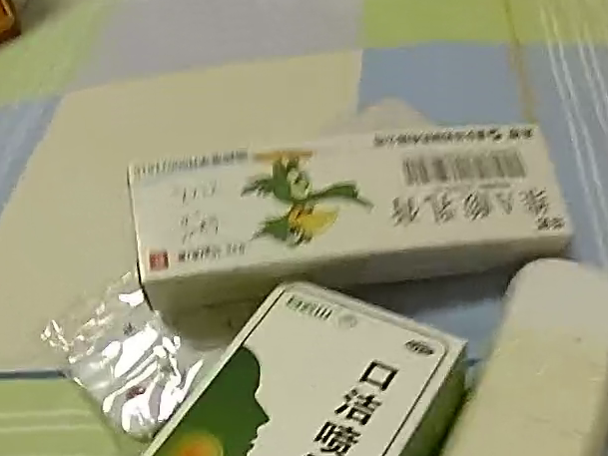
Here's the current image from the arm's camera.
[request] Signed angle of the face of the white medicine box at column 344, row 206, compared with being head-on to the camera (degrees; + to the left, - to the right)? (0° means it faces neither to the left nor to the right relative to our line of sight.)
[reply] -7
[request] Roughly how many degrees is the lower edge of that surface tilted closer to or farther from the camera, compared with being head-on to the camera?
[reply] 28° closer to the camera.
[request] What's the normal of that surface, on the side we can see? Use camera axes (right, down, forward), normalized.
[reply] x=0.06, y=-0.44, z=-0.89
